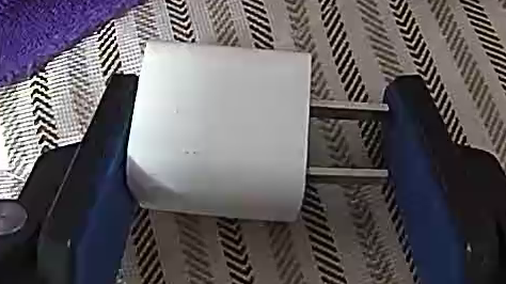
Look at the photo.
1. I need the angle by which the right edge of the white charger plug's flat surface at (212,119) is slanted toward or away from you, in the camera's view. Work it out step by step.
Normal (right, down, forward): (-0.02, -0.24, -0.97)
Result: Toward by 5°
